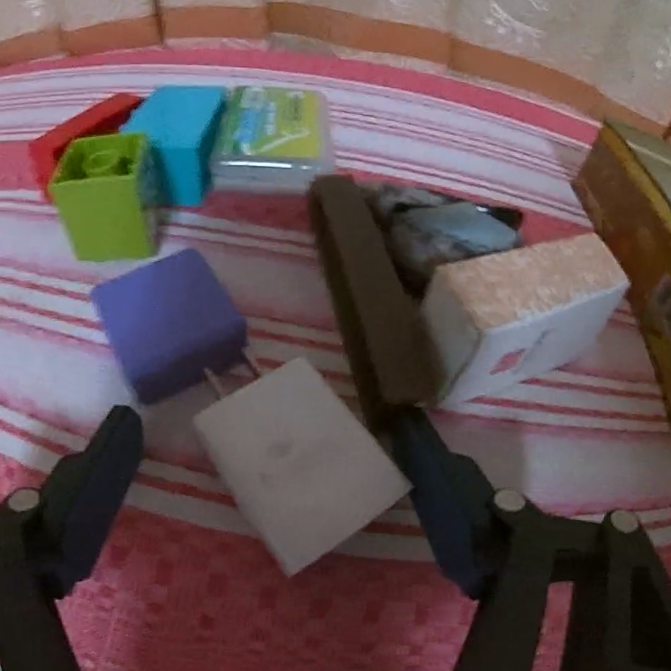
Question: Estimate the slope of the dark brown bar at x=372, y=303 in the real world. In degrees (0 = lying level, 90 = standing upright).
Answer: 1 deg

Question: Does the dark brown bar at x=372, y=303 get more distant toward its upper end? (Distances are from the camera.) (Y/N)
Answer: Y

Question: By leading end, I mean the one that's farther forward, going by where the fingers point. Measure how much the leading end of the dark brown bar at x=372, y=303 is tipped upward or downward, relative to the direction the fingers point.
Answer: upward by 37 deg

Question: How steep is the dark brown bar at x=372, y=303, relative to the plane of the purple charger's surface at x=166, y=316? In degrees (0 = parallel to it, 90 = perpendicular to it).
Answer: 1 deg

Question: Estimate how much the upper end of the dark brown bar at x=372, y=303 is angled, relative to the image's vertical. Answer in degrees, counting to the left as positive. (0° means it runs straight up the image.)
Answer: 19

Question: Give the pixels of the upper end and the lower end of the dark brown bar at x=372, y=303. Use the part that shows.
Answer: x=324, y=175 and x=412, y=432

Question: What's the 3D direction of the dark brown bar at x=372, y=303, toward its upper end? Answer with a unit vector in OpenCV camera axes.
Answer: (-0.22, -0.83, 0.51)

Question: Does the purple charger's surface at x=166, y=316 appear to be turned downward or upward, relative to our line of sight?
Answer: upward

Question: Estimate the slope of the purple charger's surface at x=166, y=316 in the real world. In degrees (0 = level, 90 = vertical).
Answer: 2 deg

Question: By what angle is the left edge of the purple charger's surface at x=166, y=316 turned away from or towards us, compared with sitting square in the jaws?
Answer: towards us by 1 deg

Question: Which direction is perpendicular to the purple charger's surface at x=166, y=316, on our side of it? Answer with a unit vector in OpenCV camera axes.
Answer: (0.16, -0.53, -0.83)

